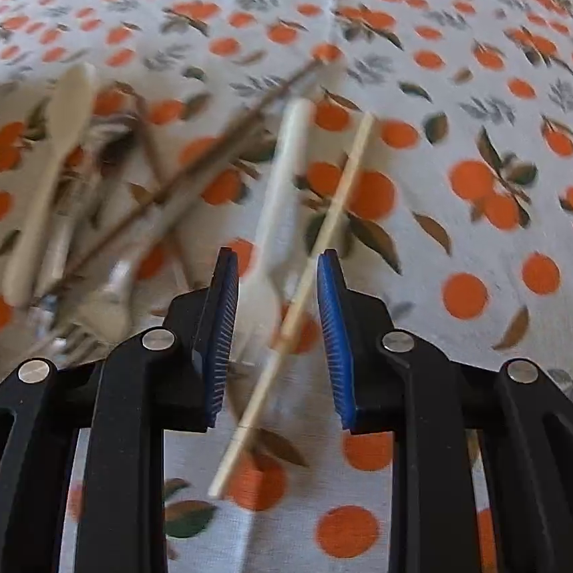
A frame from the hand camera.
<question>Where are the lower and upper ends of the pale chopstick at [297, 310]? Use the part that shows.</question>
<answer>[212, 497] and [370, 114]</answer>
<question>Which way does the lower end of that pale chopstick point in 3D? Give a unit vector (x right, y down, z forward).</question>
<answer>x=-0.36, y=0.86, z=-0.35</answer>
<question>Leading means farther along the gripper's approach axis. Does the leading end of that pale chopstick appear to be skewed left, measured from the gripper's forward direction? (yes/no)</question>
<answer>No</answer>
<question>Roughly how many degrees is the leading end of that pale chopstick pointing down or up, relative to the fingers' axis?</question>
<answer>Up by 36 deg</answer>
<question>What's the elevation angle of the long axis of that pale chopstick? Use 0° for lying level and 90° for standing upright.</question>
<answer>1 deg</answer>
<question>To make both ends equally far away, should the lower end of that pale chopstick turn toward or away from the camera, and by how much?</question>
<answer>Turn it away from the camera by 24 deg</answer>
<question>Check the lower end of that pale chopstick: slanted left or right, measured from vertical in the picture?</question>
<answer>Left</answer>
